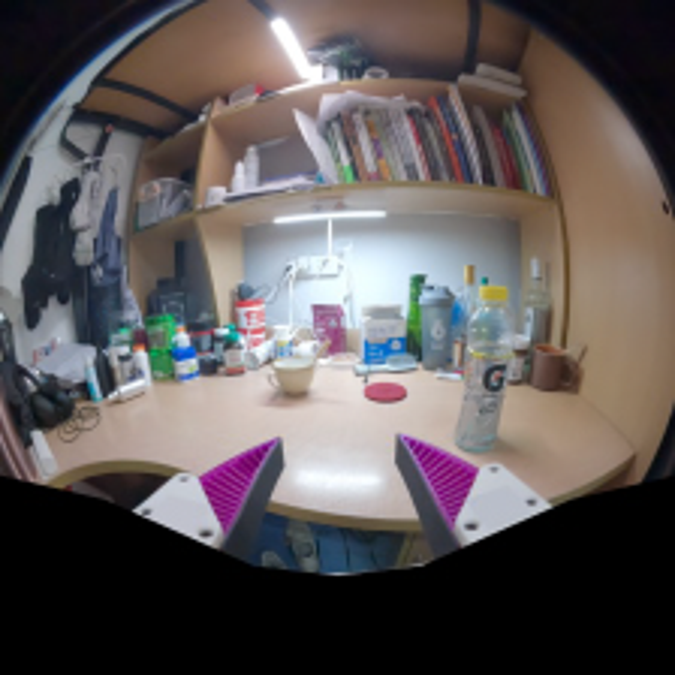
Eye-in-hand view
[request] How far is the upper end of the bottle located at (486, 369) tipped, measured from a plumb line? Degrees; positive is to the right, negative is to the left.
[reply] -1
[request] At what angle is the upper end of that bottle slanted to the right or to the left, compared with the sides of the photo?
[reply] right by 7°
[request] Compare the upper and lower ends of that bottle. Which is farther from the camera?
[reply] lower
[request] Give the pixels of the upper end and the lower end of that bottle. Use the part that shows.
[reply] (491, 286) and (470, 451)
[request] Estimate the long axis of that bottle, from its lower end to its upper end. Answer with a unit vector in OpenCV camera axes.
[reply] (0.01, -0.99, -0.14)
